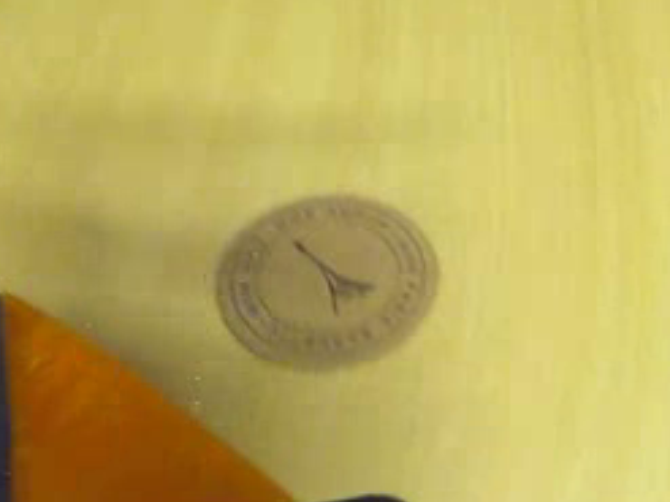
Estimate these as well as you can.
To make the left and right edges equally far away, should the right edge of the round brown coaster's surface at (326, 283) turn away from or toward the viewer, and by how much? Turn it 4 degrees toward the viewer
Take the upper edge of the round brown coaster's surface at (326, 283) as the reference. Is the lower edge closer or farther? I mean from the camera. Closer
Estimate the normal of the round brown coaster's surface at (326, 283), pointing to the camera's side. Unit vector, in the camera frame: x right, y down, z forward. x=0.07, y=-0.43, z=-0.90
